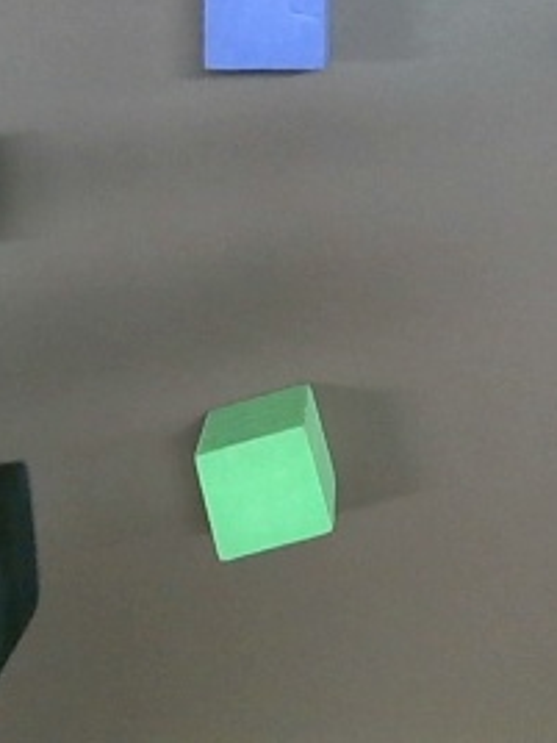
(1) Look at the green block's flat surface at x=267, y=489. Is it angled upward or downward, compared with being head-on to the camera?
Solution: Downward.
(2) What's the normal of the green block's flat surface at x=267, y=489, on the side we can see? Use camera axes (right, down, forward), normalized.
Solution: x=-0.11, y=0.32, z=-0.94
